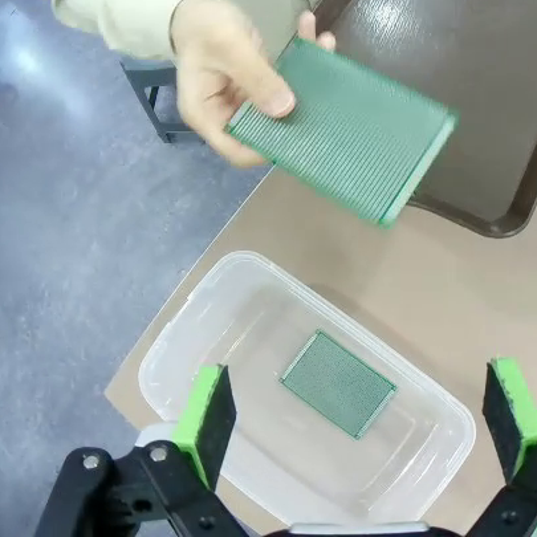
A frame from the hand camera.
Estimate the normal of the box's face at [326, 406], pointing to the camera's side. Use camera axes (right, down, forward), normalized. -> [-0.23, -0.17, -0.96]
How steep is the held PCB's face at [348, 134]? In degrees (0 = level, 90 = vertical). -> 6°
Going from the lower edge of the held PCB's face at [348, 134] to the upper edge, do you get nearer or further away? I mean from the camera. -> further away
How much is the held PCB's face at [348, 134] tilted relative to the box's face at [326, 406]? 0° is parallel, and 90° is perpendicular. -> 6°
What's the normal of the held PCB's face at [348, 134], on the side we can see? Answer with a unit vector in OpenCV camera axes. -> [-0.28, -0.08, -0.96]
